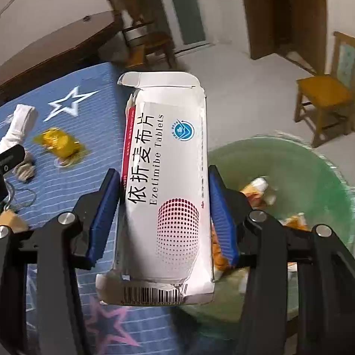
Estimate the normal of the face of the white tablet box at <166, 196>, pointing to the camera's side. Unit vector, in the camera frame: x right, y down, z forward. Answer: x=0.15, y=-0.32, z=-0.93
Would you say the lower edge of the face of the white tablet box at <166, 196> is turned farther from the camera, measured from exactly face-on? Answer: No.
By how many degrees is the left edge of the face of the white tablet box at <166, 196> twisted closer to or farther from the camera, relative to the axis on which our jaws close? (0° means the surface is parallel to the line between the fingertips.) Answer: 6 deg closer.
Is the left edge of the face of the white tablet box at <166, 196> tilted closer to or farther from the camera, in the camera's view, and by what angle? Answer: 7 deg closer.
